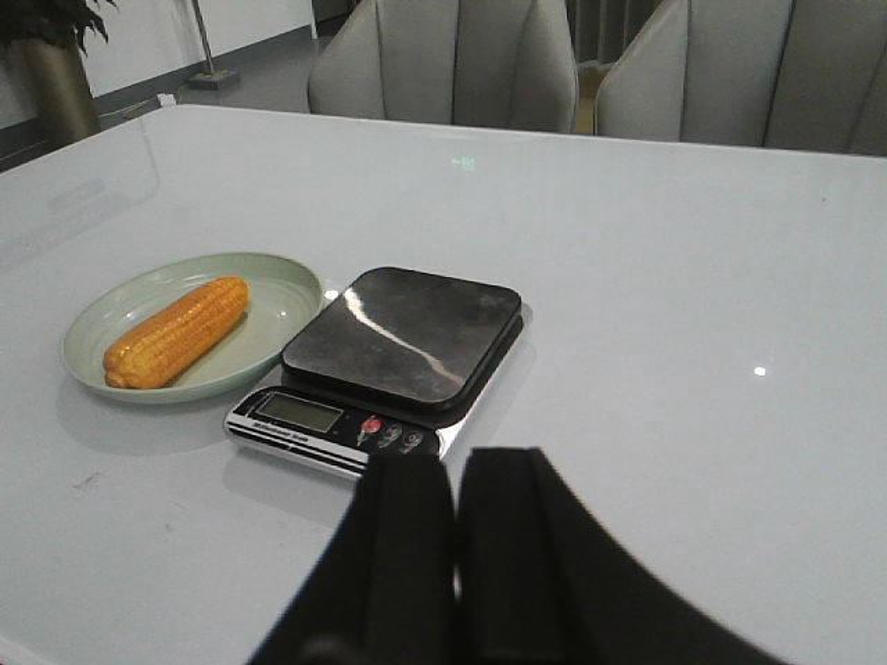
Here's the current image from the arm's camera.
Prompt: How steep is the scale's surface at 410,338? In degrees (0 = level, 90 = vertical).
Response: 1 degree

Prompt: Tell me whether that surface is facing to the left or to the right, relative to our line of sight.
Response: to the left

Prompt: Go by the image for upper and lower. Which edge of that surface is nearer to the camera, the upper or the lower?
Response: the lower edge

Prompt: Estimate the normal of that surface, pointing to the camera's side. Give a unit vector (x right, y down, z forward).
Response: x=-0.07, y=-0.81, z=-0.58

